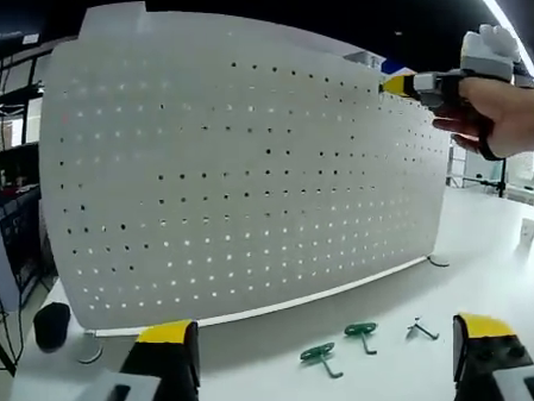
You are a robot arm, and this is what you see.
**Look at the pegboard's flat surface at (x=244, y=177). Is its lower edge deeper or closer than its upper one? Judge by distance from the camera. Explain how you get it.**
Normal (right, down, forward): (0.35, 0.21, -0.91)
Result: Deeper.

